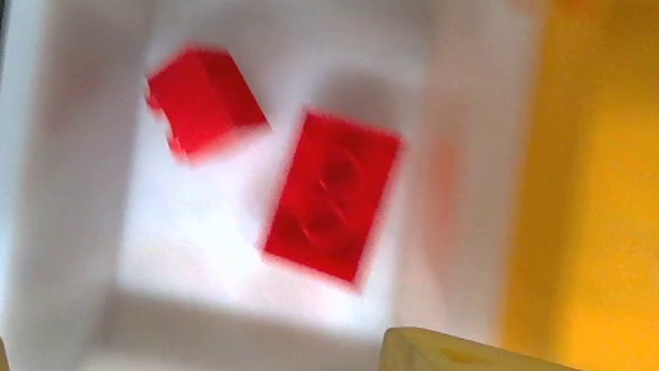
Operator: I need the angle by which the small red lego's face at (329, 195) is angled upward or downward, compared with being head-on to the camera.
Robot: down by 5 degrees
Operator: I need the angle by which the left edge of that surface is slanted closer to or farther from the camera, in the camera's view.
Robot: farther by 5 degrees
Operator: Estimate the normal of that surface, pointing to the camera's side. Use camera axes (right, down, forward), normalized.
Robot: x=-0.08, y=0.06, z=-0.99
